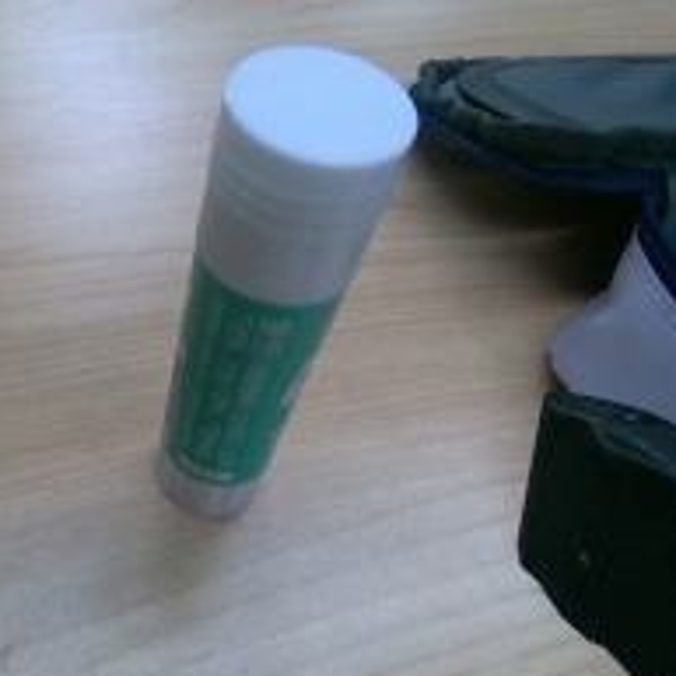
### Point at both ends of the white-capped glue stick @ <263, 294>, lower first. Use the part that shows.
<197, 511> and <337, 51>

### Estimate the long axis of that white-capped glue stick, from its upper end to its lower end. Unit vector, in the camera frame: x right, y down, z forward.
x=-0.28, y=0.65, z=0.71

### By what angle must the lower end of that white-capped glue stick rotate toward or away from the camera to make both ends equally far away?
turn it toward the camera by 49°

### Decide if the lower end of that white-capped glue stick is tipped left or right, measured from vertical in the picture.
left

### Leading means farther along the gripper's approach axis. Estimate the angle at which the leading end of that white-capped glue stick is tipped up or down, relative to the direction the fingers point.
down by 52°

